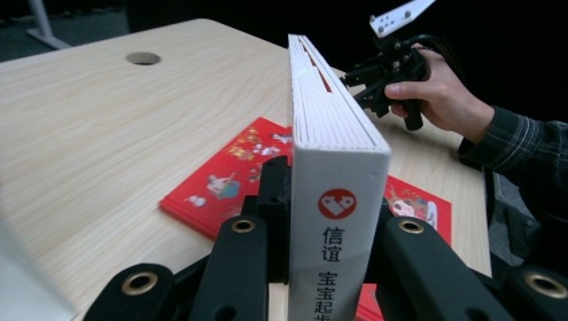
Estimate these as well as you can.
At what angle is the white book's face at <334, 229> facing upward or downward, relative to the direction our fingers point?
9° down
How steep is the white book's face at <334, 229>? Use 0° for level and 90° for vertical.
76°
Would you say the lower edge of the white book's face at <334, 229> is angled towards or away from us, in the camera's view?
away
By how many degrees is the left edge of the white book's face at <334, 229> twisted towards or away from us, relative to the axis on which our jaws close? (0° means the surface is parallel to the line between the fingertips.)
2° away
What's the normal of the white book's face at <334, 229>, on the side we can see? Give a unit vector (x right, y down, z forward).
(-0.04, 0.44, -0.90)
